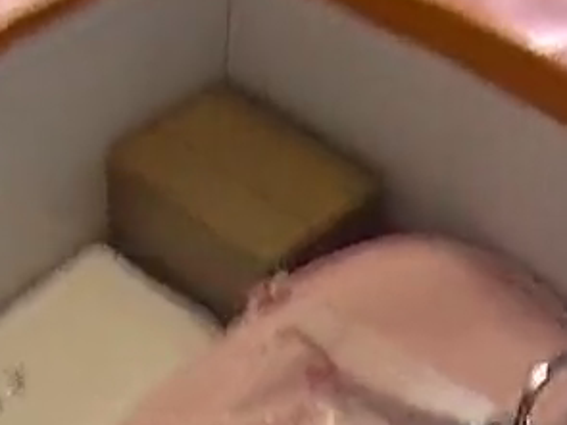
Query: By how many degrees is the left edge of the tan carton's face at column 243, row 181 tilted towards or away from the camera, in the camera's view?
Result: towards by 1°
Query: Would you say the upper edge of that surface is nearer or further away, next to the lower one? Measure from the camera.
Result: further away
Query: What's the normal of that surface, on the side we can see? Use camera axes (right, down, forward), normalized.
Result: x=0.03, y=-0.72, z=-0.70
